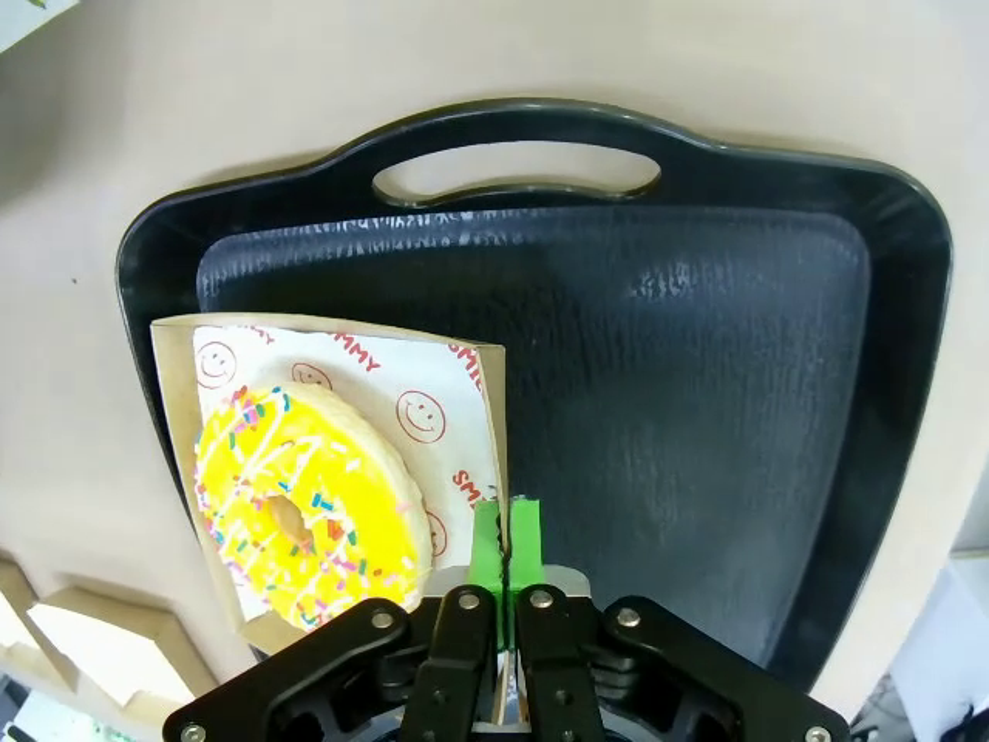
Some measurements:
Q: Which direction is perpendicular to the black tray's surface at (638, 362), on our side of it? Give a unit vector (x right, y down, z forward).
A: x=-0.09, y=0.40, z=-0.91
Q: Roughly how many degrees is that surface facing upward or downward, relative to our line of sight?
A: 23 degrees down
